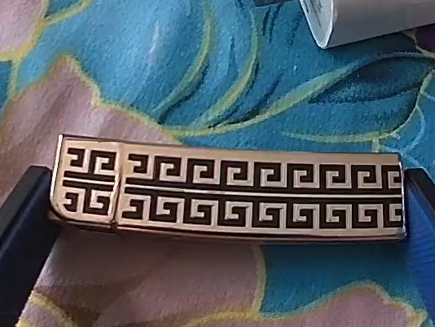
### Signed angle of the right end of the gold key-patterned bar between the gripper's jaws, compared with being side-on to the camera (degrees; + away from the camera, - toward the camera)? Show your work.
Ends: right <406, 200>; left <53, 175>
Axis, left to right (right, down, forward): x=1.00, y=0.08, z=0.01
Result: 3

